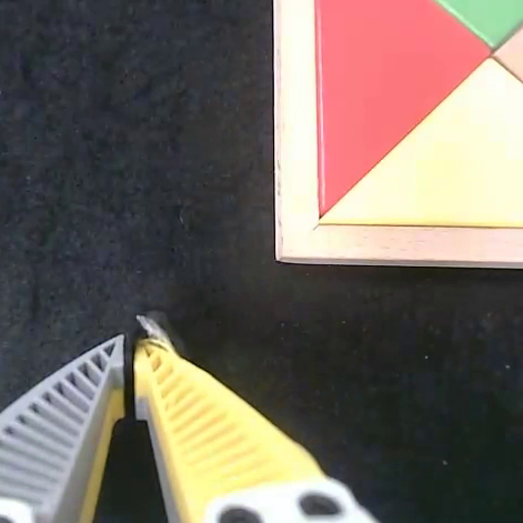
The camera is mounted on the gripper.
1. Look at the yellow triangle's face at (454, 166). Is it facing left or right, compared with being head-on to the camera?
right
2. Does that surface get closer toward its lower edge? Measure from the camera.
yes
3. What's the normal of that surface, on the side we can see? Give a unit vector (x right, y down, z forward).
[0.17, -0.11, -0.98]
